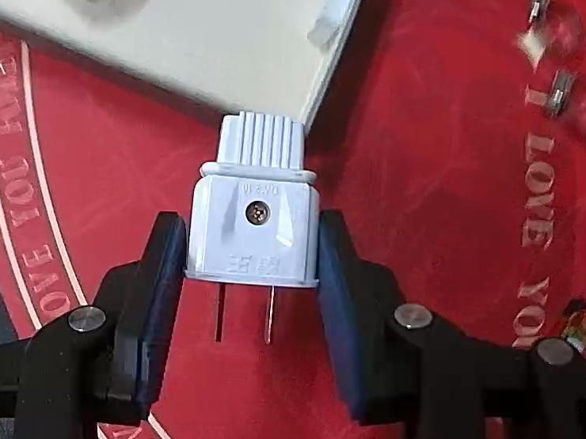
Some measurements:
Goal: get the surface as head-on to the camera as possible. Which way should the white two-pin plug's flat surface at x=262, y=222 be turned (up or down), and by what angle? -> turn it 11° down
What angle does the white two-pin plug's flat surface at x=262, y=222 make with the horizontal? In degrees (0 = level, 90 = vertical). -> 7°
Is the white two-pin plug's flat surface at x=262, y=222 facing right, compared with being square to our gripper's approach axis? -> yes
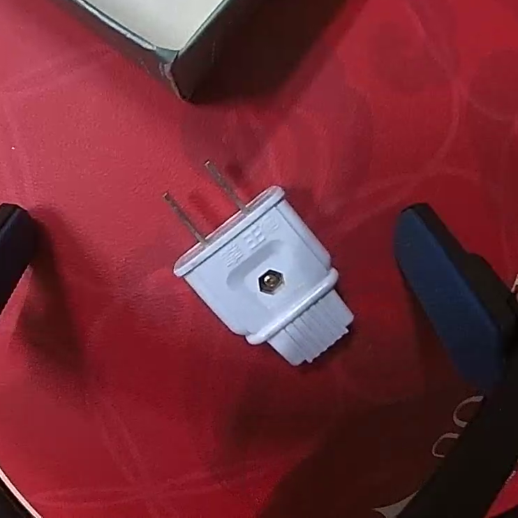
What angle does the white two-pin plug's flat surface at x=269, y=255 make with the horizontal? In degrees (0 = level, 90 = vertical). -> 2°
